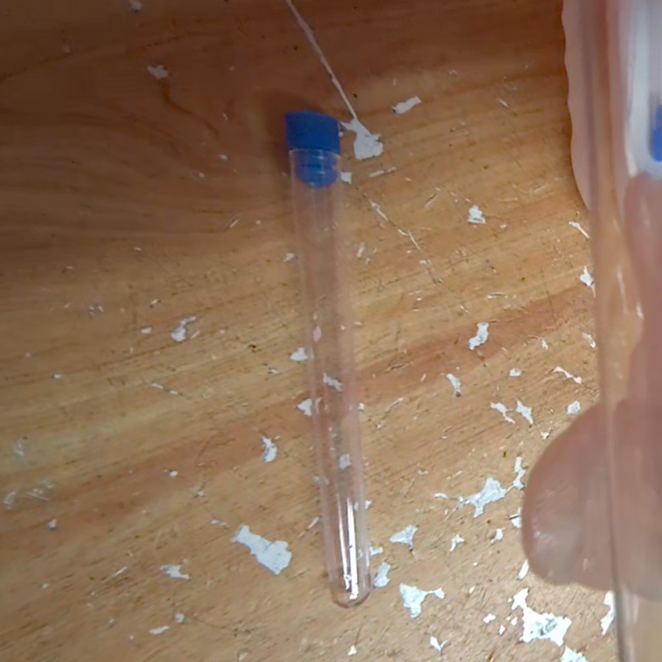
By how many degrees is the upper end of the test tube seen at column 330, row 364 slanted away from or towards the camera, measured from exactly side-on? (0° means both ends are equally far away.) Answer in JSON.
{"direction": "towards", "degrees": 4}
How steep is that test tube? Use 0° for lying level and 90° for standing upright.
1 degree
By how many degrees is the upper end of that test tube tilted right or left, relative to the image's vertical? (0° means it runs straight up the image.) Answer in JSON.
{"direction": "left", "degrees": 5}
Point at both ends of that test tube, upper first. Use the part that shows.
column 308, row 111 and column 352, row 606
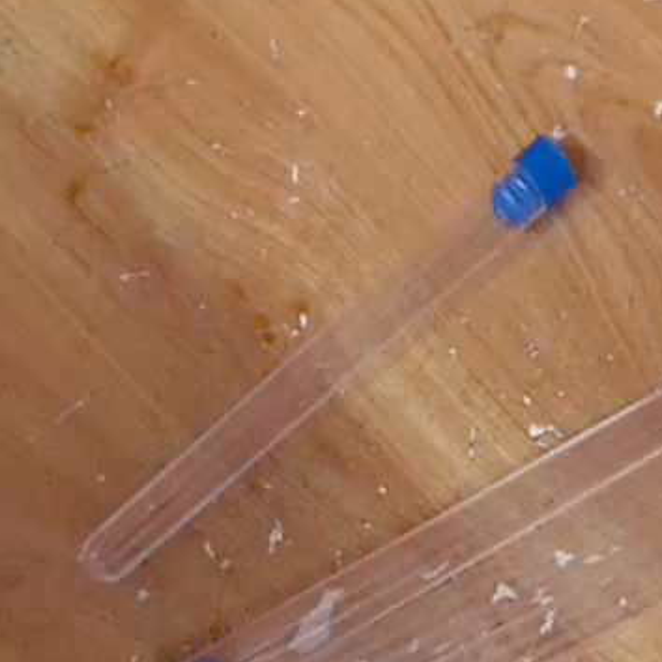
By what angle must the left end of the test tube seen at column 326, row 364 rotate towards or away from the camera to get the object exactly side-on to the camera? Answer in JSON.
{"turn": "away", "degrees": 8}
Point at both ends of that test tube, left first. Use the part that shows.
column 84, row 569 and column 569, row 158
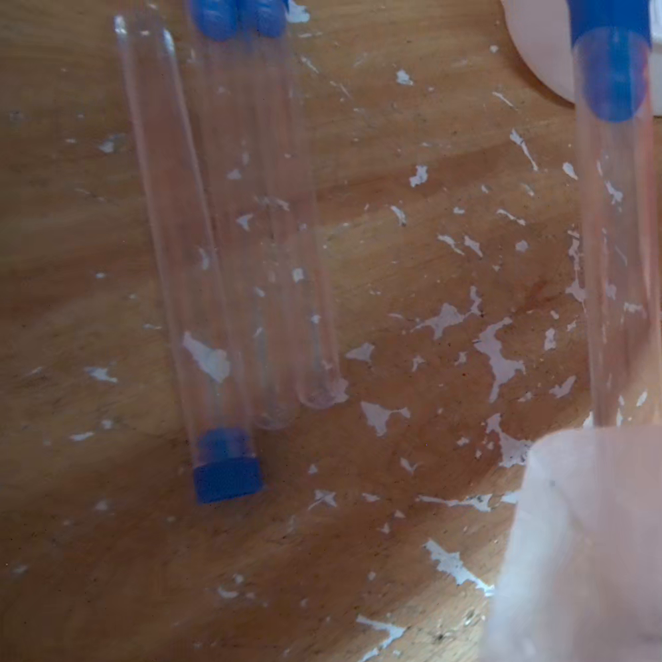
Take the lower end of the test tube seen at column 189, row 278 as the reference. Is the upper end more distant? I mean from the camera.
Yes
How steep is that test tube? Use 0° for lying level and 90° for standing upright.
0 degrees
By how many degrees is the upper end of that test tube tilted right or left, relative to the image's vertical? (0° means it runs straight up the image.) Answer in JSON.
{"direction": "left", "degrees": 11}
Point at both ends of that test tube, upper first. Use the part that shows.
column 137, row 5 and column 231, row 498
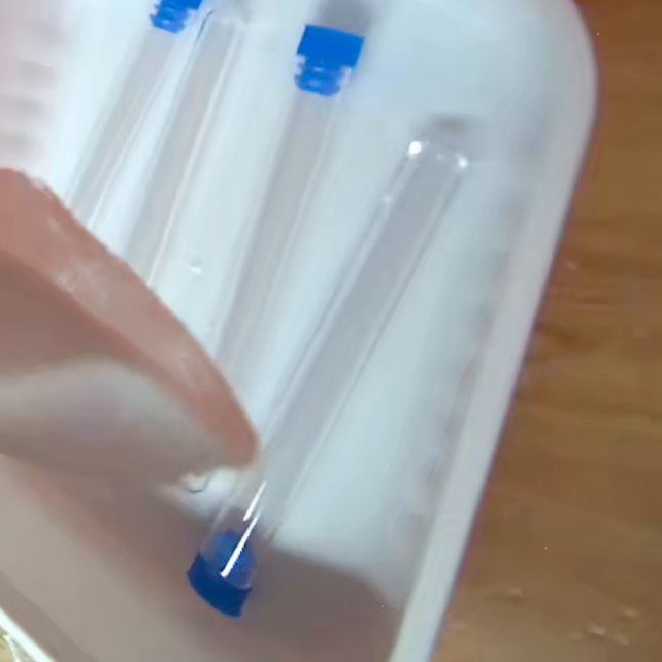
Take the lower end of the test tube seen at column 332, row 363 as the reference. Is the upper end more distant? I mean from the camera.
No
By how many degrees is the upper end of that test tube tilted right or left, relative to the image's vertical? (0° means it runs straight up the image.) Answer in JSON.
{"direction": "right", "degrees": 28}
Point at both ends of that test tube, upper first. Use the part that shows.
column 459, row 122 and column 206, row 601
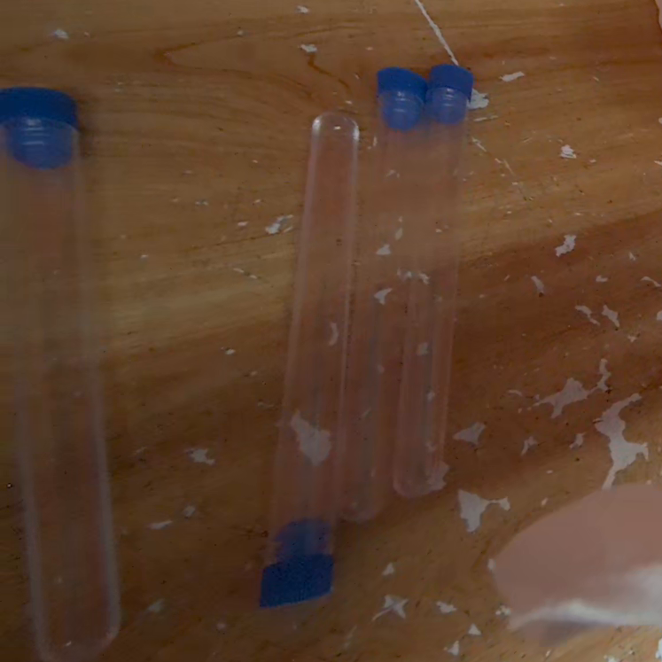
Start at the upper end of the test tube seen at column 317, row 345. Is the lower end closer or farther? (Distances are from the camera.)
Closer
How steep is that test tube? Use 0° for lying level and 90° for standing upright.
0 degrees
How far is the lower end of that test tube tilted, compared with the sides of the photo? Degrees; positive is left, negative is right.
5
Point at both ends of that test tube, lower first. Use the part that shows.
column 294, row 603 and column 338, row 112
